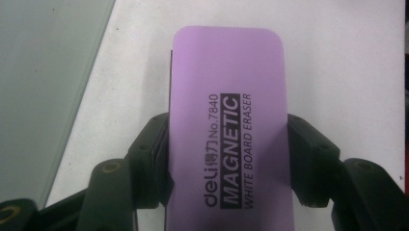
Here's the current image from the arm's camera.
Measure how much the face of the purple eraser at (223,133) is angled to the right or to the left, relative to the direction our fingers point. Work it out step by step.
Normal (right, down, forward): x=0.06, y=-0.16, z=-0.98
Fingers: x=0.00, y=-0.30, z=0.95
Result: 4 deg right
